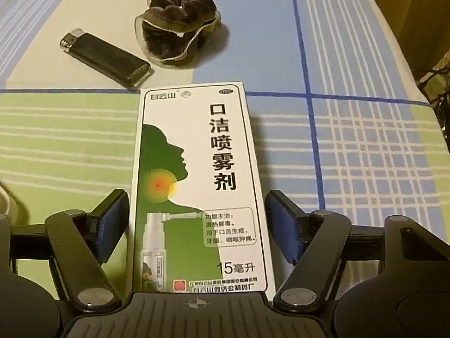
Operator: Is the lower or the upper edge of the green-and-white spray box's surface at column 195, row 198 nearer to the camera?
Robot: lower
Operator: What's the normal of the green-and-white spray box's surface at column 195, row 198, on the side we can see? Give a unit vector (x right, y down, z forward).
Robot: [0.02, -0.54, -0.84]
